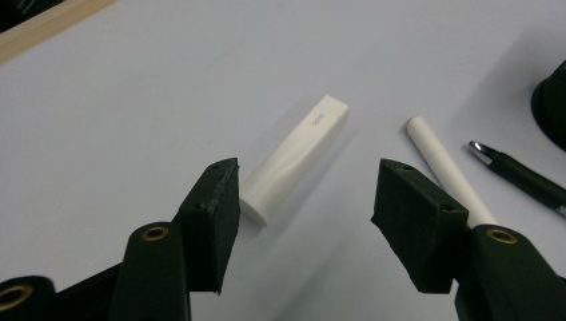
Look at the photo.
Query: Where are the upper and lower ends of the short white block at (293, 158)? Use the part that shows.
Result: (342, 101) and (244, 215)
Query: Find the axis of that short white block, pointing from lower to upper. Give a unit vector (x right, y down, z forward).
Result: x=0.61, y=-0.69, z=0.41
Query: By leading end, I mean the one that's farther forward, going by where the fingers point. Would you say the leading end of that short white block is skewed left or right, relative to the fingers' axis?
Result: right
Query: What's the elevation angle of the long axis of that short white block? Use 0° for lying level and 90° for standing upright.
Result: 3 degrees
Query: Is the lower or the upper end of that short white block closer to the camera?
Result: the lower end
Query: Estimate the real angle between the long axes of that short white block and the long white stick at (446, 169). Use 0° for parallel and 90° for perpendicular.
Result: 55 degrees
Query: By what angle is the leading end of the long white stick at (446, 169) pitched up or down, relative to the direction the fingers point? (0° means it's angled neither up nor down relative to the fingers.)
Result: 39 degrees up
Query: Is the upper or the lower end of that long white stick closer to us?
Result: the lower end
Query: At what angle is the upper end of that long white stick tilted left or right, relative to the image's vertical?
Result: 36 degrees left
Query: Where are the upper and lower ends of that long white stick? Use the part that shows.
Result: (409, 118) and (488, 227)
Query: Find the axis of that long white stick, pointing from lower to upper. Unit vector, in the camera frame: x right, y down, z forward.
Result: x=-0.30, y=-0.80, z=0.52
